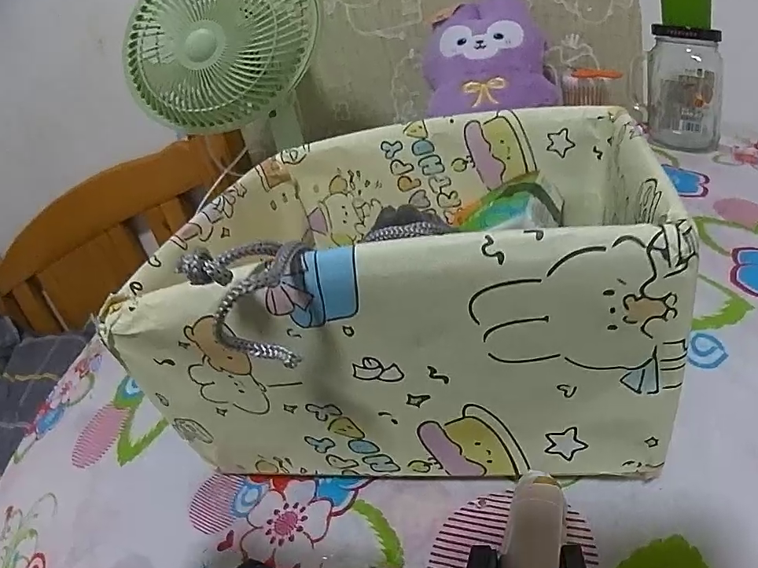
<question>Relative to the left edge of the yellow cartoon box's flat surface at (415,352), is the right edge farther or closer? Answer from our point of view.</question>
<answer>Closer</answer>
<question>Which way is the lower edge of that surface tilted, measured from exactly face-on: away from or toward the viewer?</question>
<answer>Away from the viewer</answer>
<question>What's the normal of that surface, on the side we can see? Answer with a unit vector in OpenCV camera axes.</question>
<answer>(-0.24, 0.55, -0.80)</answer>
